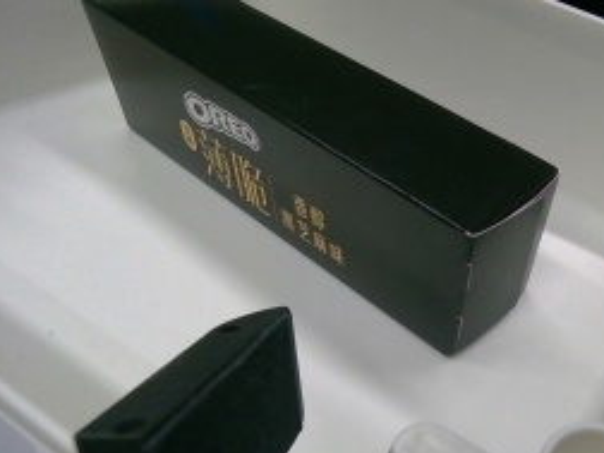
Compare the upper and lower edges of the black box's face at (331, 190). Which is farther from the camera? Lower
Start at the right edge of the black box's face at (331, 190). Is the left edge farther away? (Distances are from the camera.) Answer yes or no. Yes
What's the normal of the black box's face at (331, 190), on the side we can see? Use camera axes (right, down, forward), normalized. [-0.76, 0.46, -0.45]
